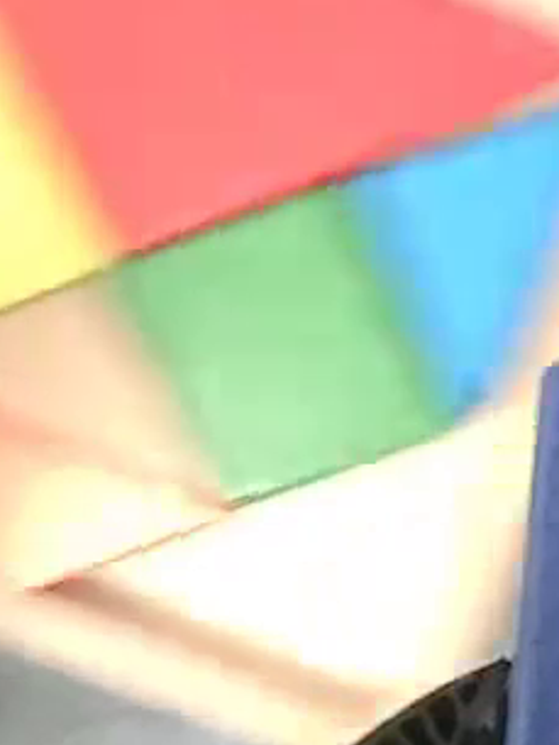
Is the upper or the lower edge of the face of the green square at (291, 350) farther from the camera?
The lower edge.

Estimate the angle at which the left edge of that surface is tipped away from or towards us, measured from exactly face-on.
Away from us by 18 deg.

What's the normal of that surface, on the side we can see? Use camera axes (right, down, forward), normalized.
(-0.30, 0.23, -0.93)

